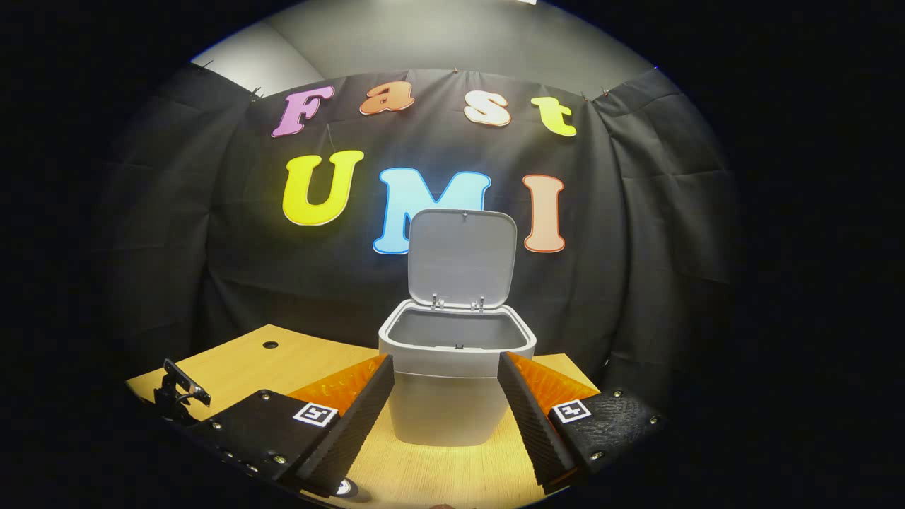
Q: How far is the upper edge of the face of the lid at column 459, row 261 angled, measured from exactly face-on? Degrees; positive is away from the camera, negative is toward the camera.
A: -12
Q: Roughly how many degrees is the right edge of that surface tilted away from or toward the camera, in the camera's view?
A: 4 deg away
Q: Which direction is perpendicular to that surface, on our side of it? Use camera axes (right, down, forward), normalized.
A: x=0.03, y=0.18, z=-0.98
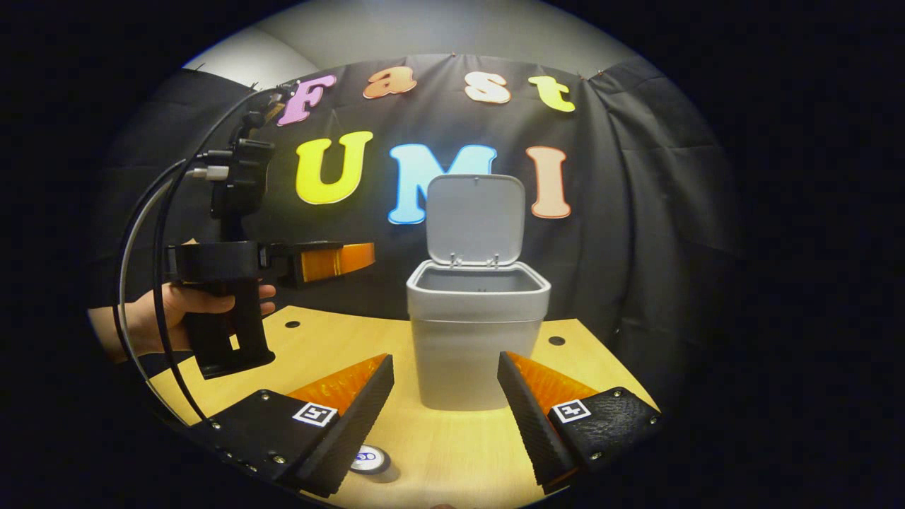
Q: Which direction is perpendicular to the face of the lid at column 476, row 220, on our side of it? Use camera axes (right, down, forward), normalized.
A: x=-0.01, y=0.28, z=-0.96
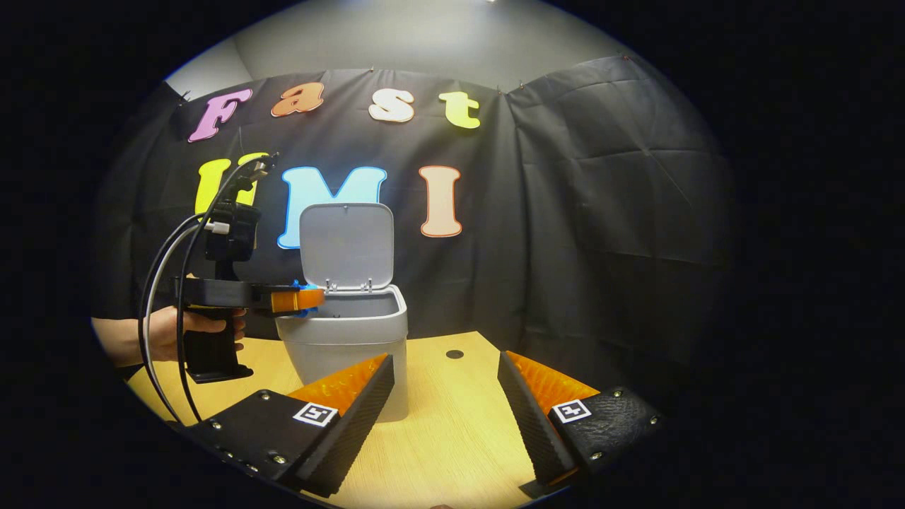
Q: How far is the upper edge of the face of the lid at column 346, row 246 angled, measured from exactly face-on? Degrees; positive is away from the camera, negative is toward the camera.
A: -10
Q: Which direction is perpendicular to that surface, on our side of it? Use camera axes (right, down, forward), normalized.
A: x=0.38, y=0.21, z=-0.90
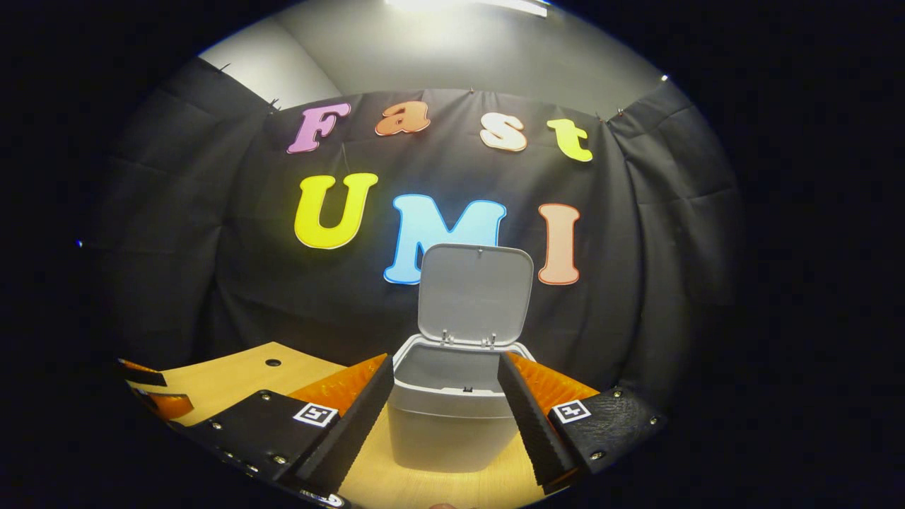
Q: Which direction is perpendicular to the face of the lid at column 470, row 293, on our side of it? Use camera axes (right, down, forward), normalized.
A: x=-0.03, y=0.06, z=-1.00
